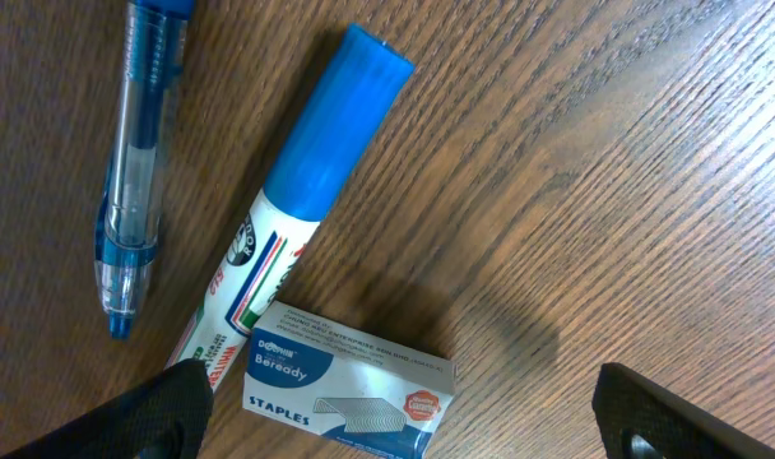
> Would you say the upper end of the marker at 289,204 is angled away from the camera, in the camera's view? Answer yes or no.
no
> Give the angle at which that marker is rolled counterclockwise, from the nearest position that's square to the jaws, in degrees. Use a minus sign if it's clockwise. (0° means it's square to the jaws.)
-33
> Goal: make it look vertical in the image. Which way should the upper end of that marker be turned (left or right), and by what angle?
turn it left by 30°
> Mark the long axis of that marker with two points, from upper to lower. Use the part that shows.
383,42 and 189,379
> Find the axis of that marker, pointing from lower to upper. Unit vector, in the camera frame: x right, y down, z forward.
x=0.53, y=-0.76, z=-0.38
